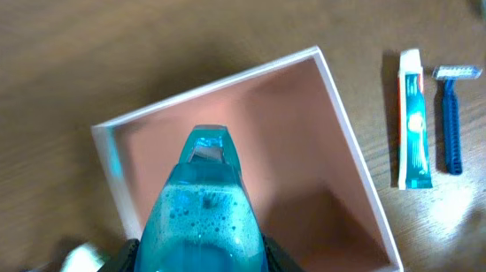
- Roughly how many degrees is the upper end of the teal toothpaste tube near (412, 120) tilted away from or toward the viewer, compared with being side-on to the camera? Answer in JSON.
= {"direction": "away", "degrees": 7}
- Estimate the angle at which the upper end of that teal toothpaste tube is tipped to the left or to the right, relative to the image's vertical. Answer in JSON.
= {"direction": "left", "degrees": 3}
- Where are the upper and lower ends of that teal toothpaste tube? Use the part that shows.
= (408, 49) and (415, 189)
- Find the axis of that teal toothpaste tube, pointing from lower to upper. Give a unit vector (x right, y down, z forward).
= (-0.02, -0.99, 0.11)
